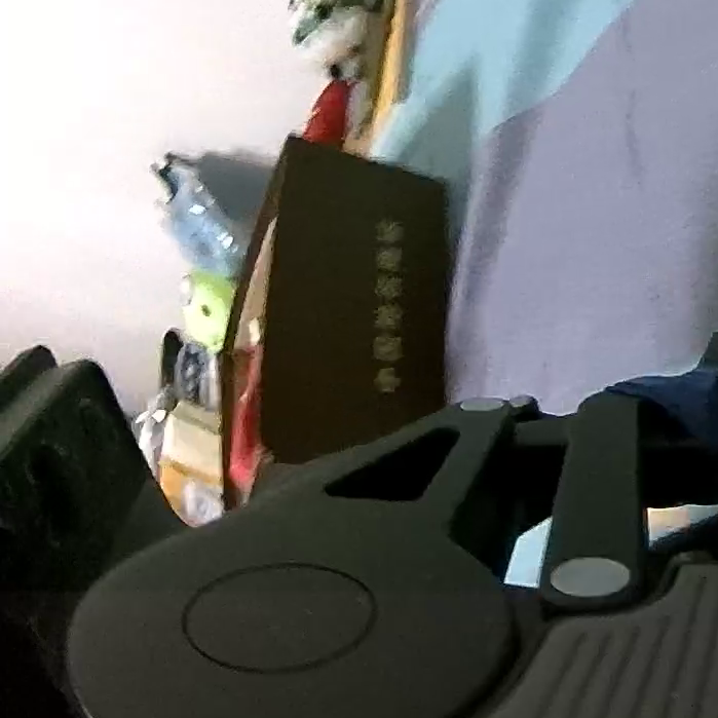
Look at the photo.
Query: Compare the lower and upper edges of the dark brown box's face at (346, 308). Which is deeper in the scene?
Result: The upper edge.
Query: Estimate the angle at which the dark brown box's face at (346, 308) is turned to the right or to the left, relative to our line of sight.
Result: To the right by 16°.
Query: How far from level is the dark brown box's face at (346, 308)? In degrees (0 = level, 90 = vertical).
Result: 90°.
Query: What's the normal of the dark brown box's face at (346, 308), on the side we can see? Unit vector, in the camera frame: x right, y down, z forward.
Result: [0.26, -0.39, -0.88]
